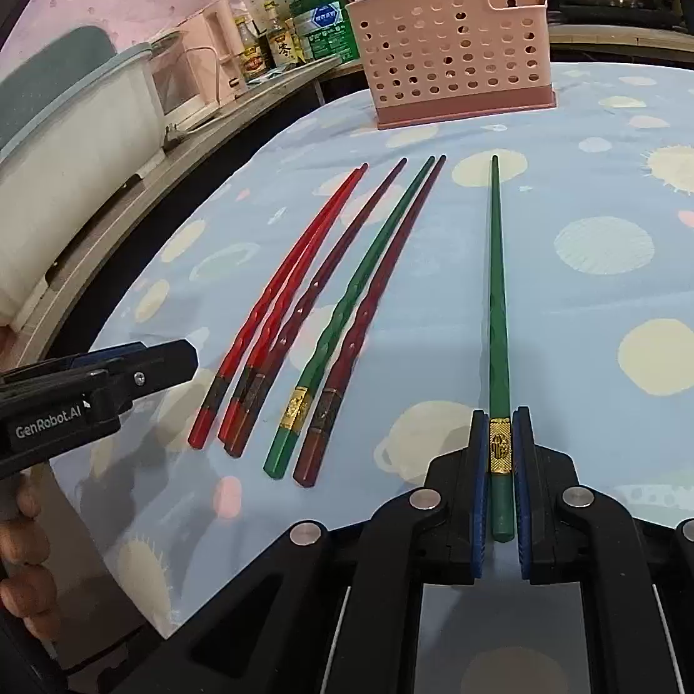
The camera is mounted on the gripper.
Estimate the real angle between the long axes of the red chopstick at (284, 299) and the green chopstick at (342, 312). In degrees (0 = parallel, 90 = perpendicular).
6°.
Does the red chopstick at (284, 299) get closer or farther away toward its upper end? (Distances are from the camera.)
Farther away.
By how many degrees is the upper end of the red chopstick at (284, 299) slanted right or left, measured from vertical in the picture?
Right by 28°.
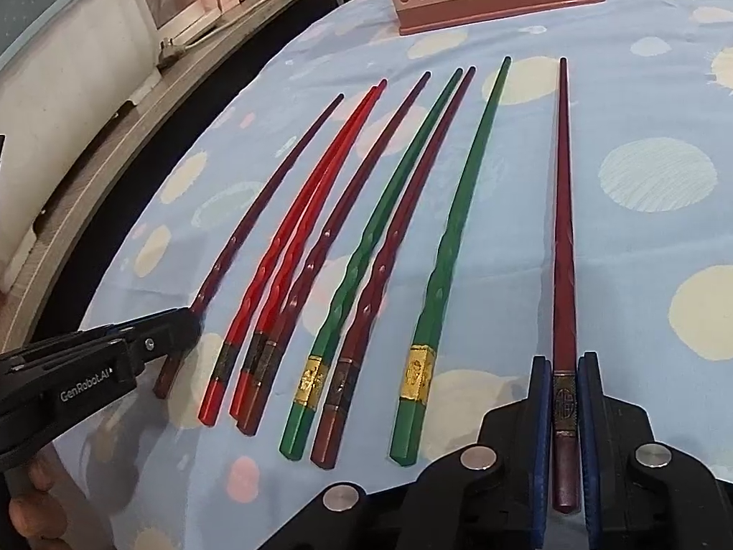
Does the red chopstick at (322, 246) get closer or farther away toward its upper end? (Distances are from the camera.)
Farther away.
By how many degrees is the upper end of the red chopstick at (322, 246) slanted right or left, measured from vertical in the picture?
Right by 27°.
